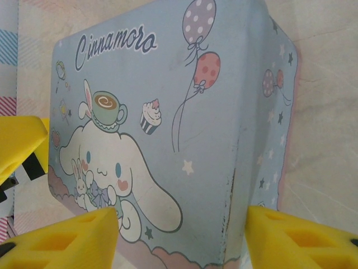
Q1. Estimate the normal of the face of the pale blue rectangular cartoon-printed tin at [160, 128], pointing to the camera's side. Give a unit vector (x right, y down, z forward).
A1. x=-0.66, y=0.02, z=-0.75

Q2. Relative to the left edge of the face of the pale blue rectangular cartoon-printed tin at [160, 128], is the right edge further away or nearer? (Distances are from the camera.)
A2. nearer

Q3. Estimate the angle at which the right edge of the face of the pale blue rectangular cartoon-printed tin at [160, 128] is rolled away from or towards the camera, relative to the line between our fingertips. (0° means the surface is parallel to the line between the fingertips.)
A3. towards the camera by 42 degrees

